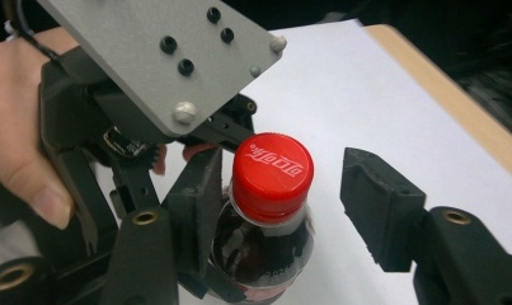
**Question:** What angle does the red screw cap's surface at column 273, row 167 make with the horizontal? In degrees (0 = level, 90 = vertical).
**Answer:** 1°

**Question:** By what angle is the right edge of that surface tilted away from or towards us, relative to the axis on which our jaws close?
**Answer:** 5° away

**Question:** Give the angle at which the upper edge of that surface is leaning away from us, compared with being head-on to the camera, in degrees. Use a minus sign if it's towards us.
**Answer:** 32

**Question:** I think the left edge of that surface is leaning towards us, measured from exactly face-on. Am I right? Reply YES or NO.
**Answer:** YES

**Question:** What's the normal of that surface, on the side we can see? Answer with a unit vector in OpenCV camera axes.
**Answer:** x=0.10, y=-0.57, z=-0.82

